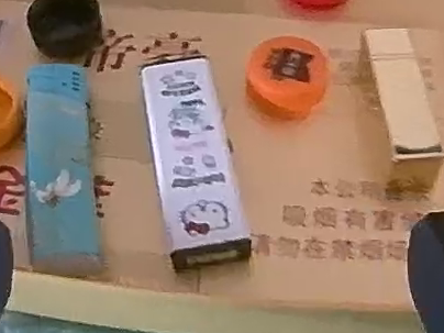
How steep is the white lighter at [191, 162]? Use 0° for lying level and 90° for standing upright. 1°
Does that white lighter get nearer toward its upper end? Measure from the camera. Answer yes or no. no
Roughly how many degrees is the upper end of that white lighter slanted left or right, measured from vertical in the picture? left by 12°
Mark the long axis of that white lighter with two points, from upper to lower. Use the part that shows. [169, 59] and [214, 265]
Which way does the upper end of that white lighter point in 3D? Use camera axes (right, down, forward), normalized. (-0.20, -0.80, 0.56)
